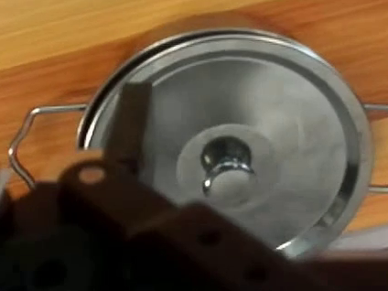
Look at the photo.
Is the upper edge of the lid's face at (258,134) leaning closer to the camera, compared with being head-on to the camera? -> Yes
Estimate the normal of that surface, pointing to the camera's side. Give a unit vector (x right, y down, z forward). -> (0.01, 0.52, -0.86)
